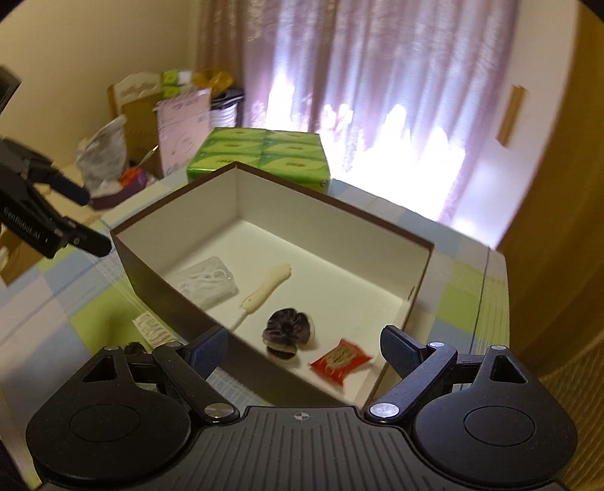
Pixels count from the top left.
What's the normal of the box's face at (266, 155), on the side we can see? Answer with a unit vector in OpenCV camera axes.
x=0.12, y=-0.74, z=-0.67
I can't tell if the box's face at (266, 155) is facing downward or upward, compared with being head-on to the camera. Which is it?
Up
